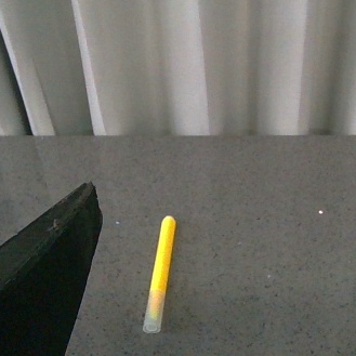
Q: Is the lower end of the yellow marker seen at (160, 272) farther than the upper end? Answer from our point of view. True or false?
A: false
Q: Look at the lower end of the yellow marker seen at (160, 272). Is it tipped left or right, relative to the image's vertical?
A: left
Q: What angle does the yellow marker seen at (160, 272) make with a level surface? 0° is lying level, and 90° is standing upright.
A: 4 degrees
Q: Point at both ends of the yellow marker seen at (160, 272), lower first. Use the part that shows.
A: (150, 333) and (170, 216)
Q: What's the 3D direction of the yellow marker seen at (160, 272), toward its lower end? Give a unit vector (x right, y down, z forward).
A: (-0.10, 0.67, -0.73)
